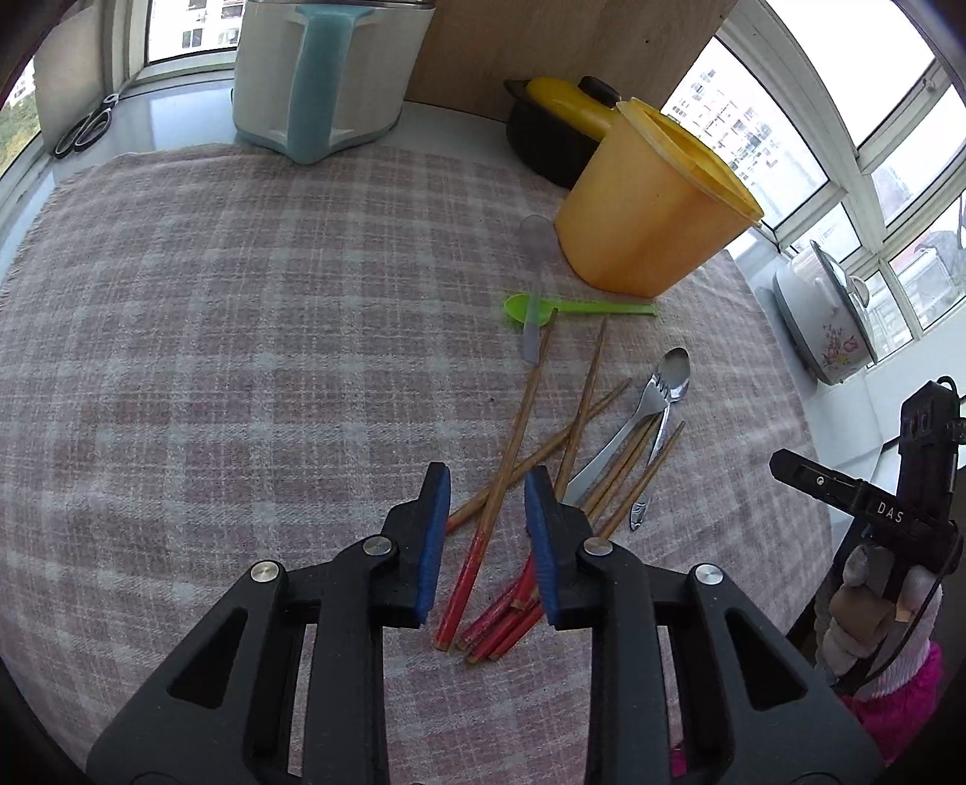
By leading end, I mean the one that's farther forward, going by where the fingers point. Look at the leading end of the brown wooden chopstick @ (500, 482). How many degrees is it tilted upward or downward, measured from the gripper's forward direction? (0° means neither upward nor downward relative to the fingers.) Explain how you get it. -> Ends: upper (555, 311); lower (439, 649)
Axis, lower to upper (right, down, forward): (0.32, -0.77, 0.56)
Fingers: (-0.01, -0.29, 0.96)
Result: up by 37 deg
